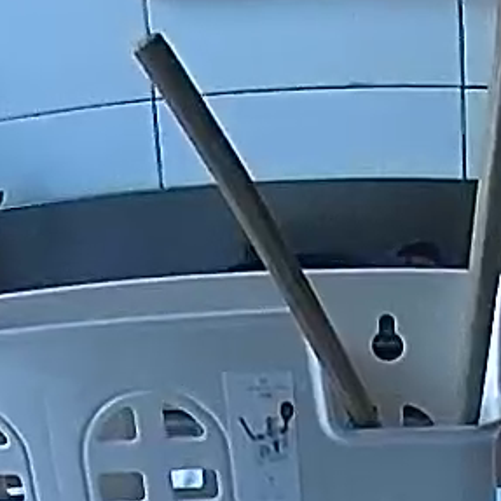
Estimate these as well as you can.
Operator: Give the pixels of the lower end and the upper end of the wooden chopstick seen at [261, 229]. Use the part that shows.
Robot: [371, 428] and [145, 38]
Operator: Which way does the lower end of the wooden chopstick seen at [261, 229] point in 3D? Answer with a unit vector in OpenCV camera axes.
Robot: x=0.42, y=0.76, z=0.50
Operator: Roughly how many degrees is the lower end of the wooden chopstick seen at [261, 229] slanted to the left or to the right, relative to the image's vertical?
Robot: 30 degrees to the right
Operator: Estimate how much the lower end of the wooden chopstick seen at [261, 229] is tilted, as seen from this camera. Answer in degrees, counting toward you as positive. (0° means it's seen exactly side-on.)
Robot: -30
